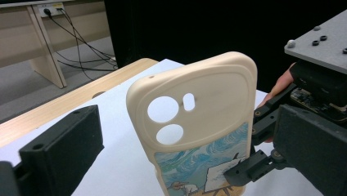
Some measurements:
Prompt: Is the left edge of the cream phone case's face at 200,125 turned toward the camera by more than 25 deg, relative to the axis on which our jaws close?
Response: No

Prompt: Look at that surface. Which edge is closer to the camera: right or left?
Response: Left

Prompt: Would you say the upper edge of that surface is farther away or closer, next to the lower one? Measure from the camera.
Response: Closer

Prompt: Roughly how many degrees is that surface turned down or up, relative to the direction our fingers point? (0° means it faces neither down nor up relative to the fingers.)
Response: 14 deg down

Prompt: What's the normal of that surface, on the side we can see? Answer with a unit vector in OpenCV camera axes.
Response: [0.27, 0.50, -0.82]

